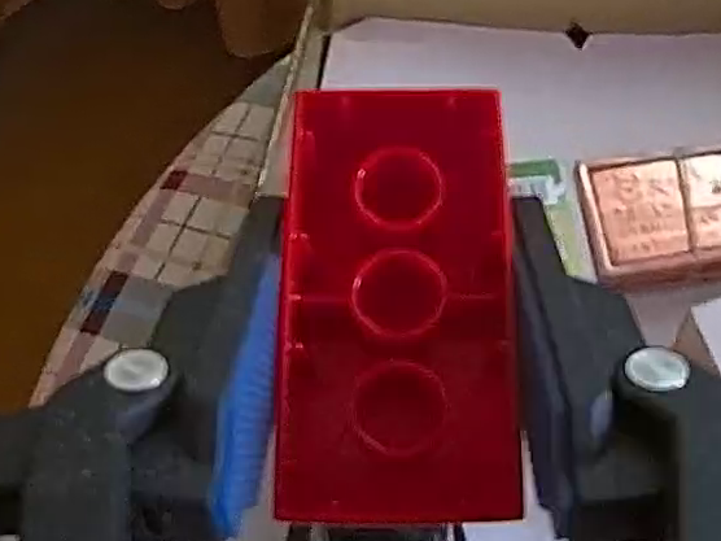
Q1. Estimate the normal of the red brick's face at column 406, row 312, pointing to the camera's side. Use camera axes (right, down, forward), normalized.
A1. (-0.09, -0.24, -0.97)

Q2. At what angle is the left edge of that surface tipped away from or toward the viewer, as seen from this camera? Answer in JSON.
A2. {"direction": "away", "degrees": 2}

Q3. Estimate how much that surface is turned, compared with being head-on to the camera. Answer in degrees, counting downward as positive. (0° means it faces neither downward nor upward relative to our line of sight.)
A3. -11

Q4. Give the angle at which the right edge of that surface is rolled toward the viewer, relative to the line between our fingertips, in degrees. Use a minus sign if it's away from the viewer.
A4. 3

